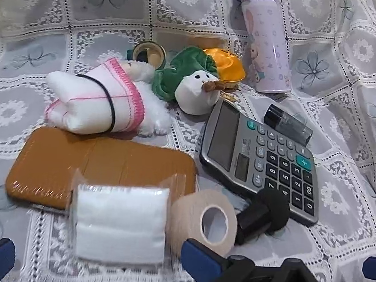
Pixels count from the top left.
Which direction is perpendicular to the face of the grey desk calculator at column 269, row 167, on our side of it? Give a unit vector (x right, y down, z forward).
x=0.28, y=-0.71, z=-0.65
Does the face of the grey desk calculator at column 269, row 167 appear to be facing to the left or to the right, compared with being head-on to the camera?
right
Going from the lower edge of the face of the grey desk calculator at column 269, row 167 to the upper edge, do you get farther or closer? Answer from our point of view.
farther
